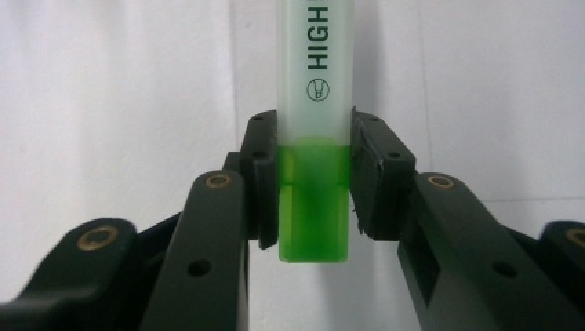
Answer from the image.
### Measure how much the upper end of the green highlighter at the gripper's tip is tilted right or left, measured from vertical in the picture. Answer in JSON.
{"direction": "right", "degrees": 2}

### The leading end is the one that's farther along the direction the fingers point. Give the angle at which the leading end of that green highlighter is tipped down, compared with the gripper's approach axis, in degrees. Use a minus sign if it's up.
-75

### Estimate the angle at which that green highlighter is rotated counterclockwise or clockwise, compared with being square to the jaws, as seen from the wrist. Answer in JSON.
{"direction": "clockwise", "degrees": 2}

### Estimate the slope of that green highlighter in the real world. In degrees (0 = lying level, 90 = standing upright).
5°

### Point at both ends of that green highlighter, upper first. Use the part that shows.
(319,0) and (309,263)

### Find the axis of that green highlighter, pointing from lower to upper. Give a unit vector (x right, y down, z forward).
(0.03, -1.00, -0.05)

